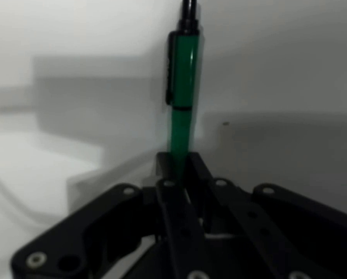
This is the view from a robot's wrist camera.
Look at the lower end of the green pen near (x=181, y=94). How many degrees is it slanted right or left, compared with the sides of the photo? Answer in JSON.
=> {"direction": "left", "degrees": 3}
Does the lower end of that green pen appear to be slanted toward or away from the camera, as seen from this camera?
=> Away.
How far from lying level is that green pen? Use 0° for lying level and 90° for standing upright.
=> 2 degrees.
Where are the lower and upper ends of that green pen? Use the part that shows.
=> (x=177, y=180) and (x=185, y=0)
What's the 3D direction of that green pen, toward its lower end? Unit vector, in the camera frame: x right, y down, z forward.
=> [-0.03, 0.92, 0.38]
